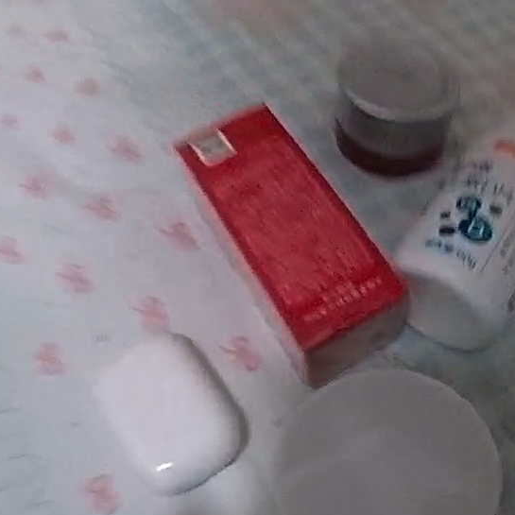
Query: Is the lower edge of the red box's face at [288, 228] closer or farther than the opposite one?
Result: closer
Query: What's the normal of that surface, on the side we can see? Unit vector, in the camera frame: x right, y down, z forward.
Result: [-0.11, -0.47, -0.88]
